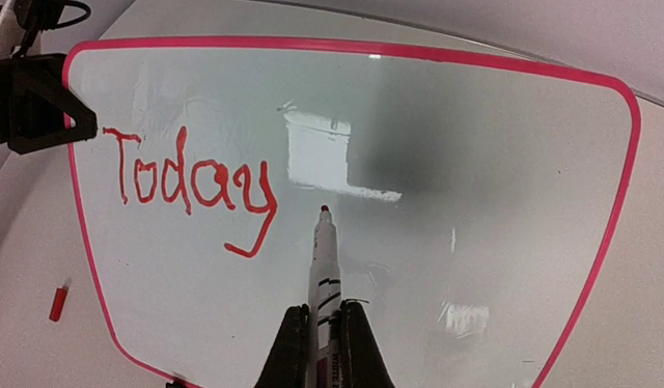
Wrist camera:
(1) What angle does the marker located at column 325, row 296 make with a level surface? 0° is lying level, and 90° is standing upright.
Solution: 41 degrees
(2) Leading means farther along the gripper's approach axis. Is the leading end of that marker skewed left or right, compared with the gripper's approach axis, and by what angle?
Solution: 0 degrees
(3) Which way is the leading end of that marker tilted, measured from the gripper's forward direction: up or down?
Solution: down
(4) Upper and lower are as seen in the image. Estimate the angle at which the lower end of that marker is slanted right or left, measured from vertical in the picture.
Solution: right by 1 degree
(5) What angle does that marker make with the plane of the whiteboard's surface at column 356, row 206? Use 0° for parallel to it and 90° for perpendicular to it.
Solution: 78 degrees
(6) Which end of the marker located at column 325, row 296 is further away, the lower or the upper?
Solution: upper
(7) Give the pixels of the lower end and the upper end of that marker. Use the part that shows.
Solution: column 326, row 387 and column 324, row 205
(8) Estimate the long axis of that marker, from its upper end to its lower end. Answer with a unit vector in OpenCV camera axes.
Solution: [0.02, 0.41, -0.91]
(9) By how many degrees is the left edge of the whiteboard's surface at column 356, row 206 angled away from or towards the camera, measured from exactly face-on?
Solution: away by 7 degrees
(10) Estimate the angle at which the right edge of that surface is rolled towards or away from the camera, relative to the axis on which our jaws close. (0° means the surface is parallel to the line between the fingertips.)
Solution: towards by 12 degrees
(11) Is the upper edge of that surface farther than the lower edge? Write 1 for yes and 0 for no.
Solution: 0
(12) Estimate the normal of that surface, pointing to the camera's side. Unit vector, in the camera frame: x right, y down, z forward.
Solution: [-0.18, 0.35, -0.92]
